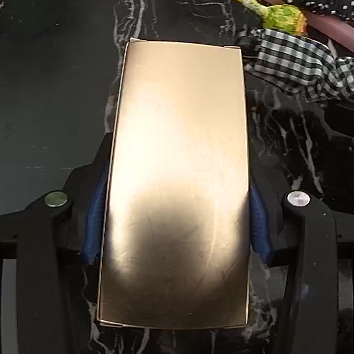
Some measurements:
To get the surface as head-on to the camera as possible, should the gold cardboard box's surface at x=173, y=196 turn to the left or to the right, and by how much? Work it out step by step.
Normal (right, down, forward): [0.09, -0.16, -0.98]
Result: turn it left by 5 degrees
